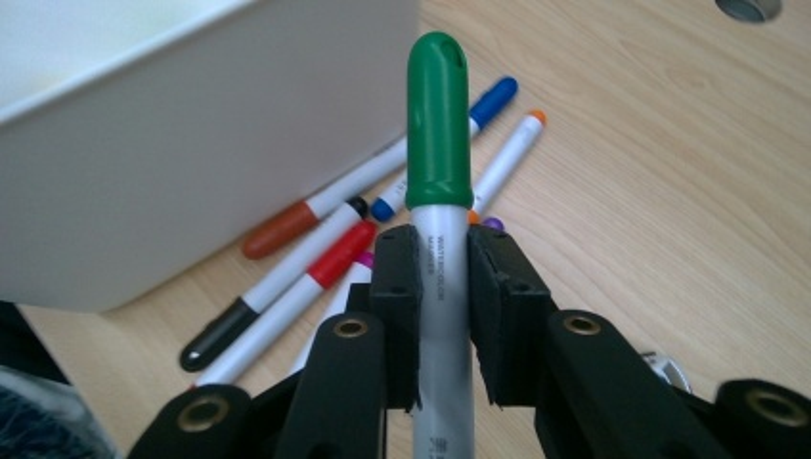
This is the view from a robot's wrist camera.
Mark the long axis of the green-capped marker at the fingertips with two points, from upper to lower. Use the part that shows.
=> column 436, row 31 and column 440, row 208
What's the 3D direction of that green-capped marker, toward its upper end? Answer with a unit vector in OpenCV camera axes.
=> (-0.01, -0.98, 0.17)
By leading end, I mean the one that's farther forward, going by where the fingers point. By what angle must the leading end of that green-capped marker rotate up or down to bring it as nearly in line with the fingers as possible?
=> turn it 63 deg down
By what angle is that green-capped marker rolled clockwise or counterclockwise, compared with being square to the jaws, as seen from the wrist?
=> 1 deg counterclockwise
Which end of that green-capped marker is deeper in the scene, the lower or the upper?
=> upper
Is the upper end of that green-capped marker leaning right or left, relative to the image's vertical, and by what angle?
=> 2 deg left
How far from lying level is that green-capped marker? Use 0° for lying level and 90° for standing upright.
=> 11 deg
